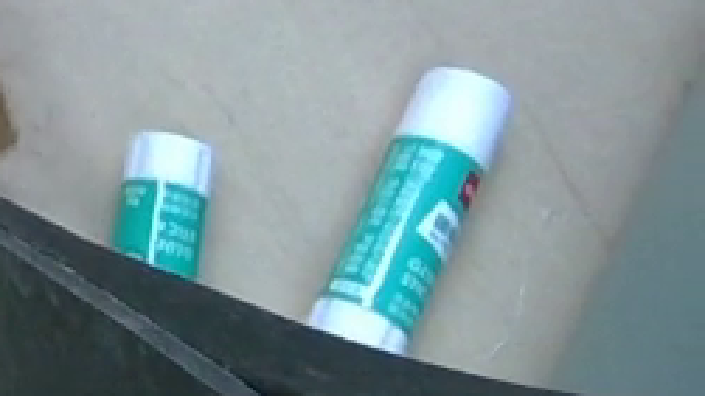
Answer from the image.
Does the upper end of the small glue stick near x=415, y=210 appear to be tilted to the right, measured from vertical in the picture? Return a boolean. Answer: true
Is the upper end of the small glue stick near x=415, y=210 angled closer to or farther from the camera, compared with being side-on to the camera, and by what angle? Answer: farther from the camera by 27 deg
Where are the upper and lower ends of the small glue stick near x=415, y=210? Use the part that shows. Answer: x=473, y=72 and x=358, y=346
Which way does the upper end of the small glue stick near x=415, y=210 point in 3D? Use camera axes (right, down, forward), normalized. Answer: (0.35, -0.83, 0.44)
